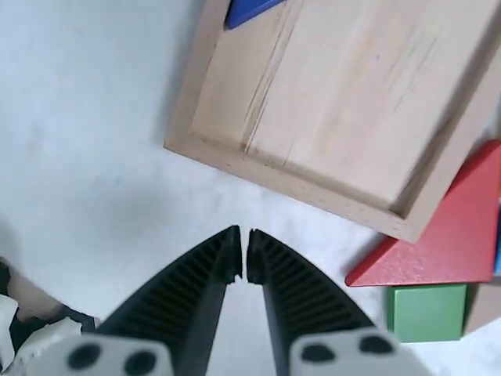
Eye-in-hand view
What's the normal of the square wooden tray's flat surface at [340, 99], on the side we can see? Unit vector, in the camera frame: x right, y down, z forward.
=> x=-0.06, y=0.32, z=-0.95
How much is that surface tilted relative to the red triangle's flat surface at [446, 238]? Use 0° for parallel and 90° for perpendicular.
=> 1 degree
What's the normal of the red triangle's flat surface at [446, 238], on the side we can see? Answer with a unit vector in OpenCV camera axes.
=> x=-0.08, y=0.33, z=-0.94
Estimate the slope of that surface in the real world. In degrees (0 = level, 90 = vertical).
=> 1 degree
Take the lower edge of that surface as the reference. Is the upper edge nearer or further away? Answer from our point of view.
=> nearer
